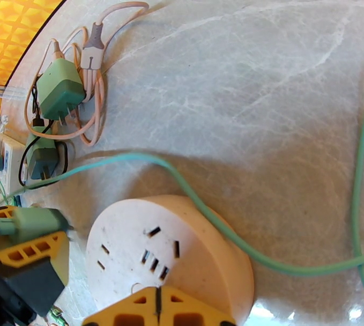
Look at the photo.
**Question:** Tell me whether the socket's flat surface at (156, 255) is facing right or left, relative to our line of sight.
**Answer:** Left

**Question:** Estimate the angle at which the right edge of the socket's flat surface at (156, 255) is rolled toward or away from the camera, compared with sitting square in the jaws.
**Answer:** 40 deg toward

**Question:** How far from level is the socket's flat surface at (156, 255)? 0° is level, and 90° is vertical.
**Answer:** 0 deg

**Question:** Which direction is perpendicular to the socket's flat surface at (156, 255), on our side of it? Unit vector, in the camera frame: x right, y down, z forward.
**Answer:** [-0.56, -0.06, -0.83]

